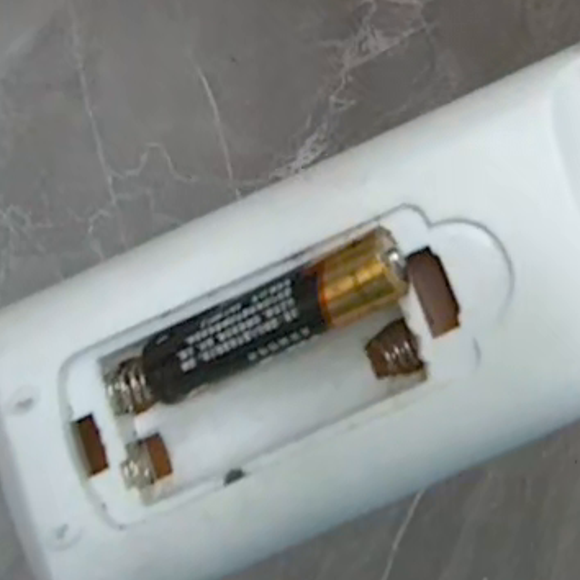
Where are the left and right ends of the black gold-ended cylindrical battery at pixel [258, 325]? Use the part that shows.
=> [108, 394] and [401, 258]
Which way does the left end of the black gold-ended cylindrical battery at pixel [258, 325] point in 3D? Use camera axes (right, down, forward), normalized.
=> (-0.89, 0.38, 0.25)
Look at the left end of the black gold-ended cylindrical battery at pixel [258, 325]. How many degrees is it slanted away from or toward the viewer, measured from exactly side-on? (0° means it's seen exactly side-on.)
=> 17° away
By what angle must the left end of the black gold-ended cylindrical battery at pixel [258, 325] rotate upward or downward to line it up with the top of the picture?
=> turn it 25° up
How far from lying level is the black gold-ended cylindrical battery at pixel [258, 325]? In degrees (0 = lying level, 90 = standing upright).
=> 42°
